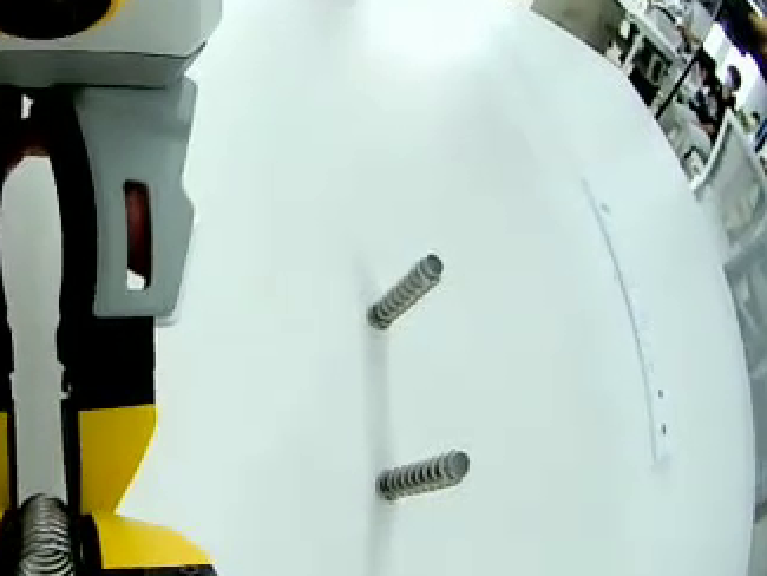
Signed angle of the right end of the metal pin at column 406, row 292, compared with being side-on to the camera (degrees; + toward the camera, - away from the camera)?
46
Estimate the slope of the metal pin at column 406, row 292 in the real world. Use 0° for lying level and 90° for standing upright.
89°.
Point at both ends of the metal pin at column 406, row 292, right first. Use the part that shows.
column 440, row 260 and column 371, row 323
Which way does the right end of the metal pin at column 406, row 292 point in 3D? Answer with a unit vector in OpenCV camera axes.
[0.51, -0.45, -0.73]
